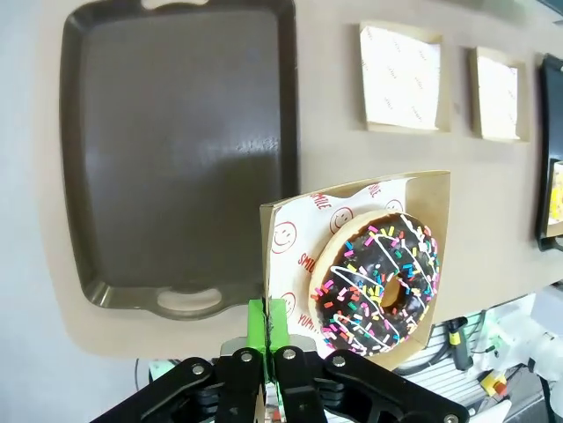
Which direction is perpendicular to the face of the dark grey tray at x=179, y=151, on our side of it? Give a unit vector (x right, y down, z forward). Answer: [0.16, 0.21, -0.96]
